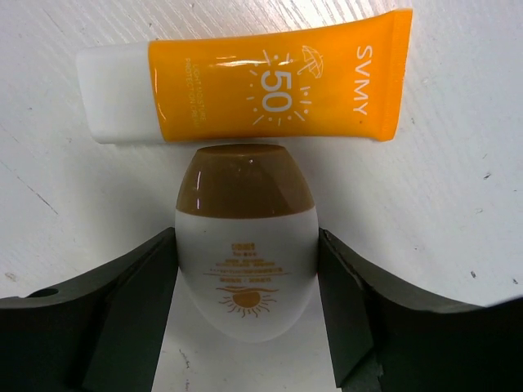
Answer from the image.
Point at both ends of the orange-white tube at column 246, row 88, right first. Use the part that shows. column 408, row 74 and column 83, row 103
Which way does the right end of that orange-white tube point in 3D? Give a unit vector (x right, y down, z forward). (1.00, -0.09, 0.02)
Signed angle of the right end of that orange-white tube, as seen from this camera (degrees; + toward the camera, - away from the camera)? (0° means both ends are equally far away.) 0
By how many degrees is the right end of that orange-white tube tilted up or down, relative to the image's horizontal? Up by 5 degrees.
